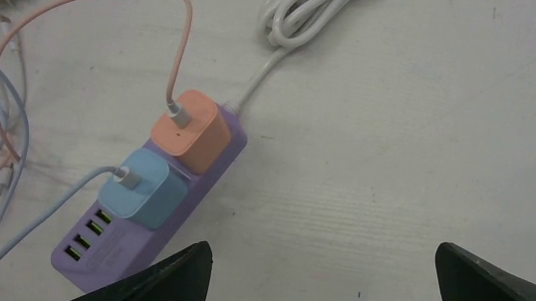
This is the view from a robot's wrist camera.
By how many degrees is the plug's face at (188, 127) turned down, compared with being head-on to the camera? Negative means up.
-22
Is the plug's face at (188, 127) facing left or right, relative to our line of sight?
Left.
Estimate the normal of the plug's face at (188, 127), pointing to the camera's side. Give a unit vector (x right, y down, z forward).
[-0.11, -0.31, -0.95]
